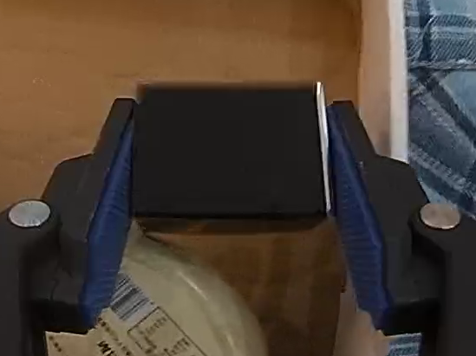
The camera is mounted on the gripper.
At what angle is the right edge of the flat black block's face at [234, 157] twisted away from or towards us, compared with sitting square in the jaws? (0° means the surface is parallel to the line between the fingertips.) 1 degree towards.
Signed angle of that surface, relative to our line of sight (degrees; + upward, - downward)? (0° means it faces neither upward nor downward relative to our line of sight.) 19
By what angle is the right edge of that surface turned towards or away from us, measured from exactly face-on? 0 degrees.
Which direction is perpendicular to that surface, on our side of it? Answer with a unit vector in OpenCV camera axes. x=0.01, y=-0.29, z=-0.96
